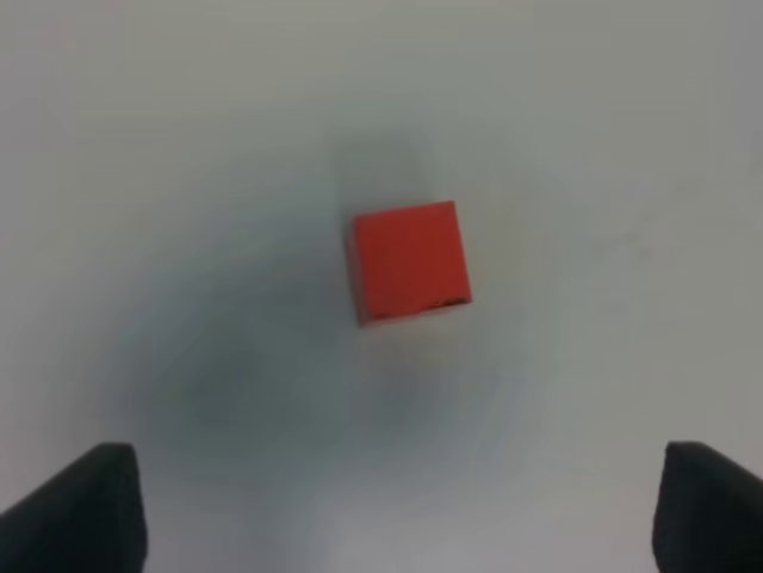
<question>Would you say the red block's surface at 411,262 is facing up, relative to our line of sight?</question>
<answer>Yes</answer>
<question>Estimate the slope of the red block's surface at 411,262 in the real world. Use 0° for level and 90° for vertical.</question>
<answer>3 degrees</answer>
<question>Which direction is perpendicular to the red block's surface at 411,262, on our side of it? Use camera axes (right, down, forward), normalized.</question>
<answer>x=0.06, y=-0.19, z=-0.98</answer>
